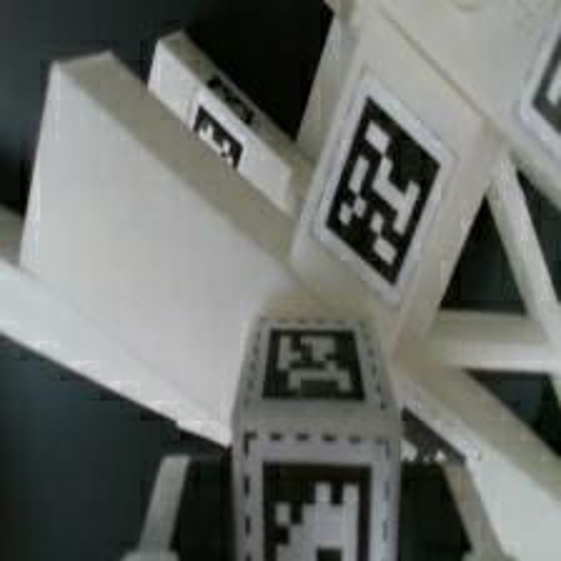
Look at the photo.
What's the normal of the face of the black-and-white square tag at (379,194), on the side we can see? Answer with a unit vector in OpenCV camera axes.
(-0.04, 0.35, -0.94)
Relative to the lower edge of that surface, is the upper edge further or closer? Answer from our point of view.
Closer.
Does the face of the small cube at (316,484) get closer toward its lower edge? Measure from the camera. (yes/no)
No.
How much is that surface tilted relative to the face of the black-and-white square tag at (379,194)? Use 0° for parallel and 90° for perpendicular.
3 deg.
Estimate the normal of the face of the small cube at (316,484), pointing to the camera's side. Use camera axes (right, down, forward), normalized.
(-0.04, 0.30, -0.95)
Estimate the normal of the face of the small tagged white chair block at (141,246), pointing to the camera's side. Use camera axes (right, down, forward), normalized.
(-0.02, 0.33, -0.94)
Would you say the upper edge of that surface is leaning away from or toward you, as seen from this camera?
Toward.
